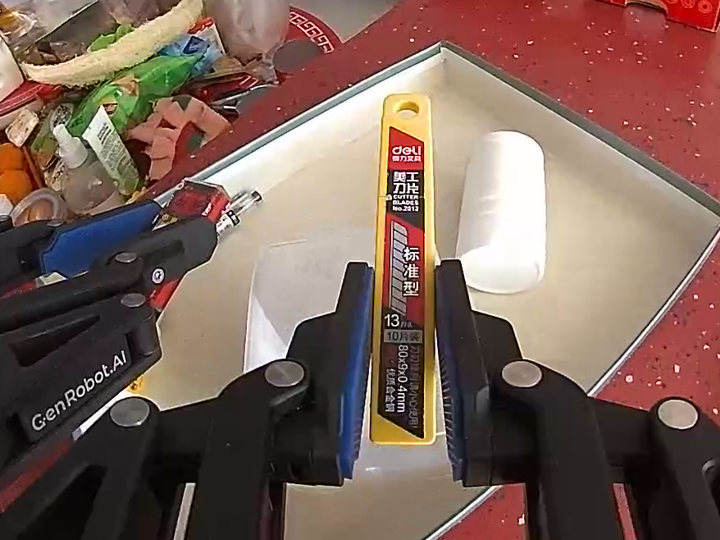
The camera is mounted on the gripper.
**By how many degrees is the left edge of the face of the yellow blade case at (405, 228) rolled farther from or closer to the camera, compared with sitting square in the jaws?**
Farther by 1 degree

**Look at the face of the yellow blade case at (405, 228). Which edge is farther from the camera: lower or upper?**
Upper

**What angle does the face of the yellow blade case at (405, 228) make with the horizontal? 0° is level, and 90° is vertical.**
11 degrees

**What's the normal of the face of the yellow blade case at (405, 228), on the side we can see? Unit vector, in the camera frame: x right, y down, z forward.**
(-0.09, -0.34, -0.94)

